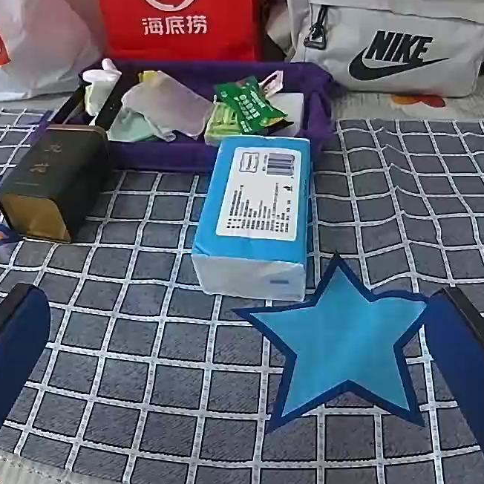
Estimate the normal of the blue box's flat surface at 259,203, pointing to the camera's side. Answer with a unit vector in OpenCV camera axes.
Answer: [-0.04, -0.64, -0.76]
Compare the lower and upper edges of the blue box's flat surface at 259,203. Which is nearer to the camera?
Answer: Lower
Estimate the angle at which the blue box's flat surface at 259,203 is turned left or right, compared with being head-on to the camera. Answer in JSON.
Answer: {"direction": "left", "degrees": 1}
